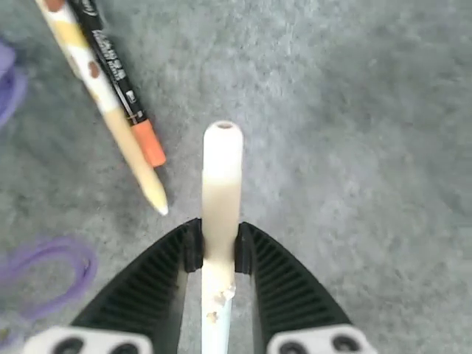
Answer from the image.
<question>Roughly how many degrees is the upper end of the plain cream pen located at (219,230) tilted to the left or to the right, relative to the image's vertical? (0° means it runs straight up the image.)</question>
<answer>right by 2°</answer>
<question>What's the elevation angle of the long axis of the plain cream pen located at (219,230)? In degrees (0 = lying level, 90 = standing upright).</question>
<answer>4°</answer>
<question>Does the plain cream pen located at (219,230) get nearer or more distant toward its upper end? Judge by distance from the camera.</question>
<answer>nearer</answer>
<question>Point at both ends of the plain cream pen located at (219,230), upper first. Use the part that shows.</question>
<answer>(222,121) and (215,353)</answer>
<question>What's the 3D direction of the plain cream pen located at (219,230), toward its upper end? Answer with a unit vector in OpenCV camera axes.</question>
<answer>x=0.05, y=-0.91, z=-0.42</answer>
